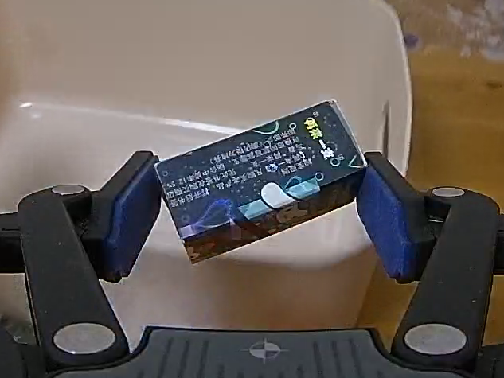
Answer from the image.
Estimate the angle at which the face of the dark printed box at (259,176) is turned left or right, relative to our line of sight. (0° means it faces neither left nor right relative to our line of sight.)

3° left.

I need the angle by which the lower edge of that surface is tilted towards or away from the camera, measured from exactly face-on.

26° towards the camera.

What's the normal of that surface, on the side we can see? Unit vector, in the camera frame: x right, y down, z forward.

[-0.06, -0.41, -0.91]

